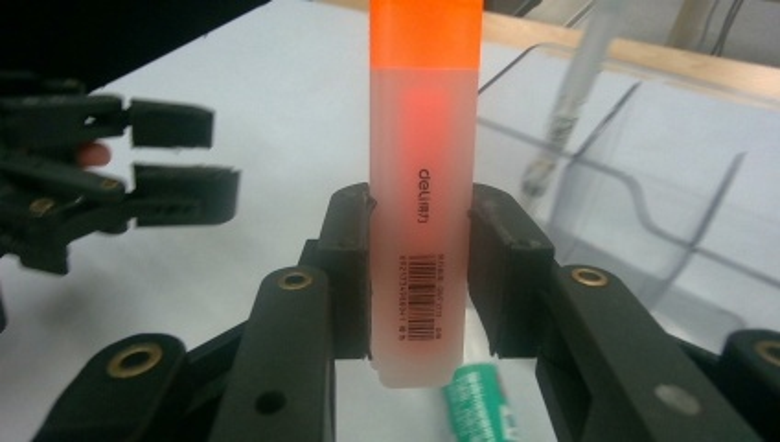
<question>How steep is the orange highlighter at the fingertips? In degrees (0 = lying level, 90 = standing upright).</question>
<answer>51°</answer>
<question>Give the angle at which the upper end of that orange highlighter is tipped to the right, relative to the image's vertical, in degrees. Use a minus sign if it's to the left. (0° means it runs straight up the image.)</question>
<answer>3</answer>
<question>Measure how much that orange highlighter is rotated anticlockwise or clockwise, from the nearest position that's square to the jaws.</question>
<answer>1° clockwise</answer>
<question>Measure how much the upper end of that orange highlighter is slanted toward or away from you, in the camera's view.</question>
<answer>9° toward me</answer>
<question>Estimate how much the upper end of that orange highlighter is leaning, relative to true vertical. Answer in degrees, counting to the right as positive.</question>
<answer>8</answer>
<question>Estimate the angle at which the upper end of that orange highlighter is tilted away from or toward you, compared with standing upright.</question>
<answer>39° away from me</answer>
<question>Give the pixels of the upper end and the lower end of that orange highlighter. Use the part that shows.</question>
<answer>x=429, y=0 and x=411, y=387</answer>
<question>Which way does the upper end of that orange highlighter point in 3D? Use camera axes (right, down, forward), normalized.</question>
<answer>[0.03, -0.98, -0.18]</answer>
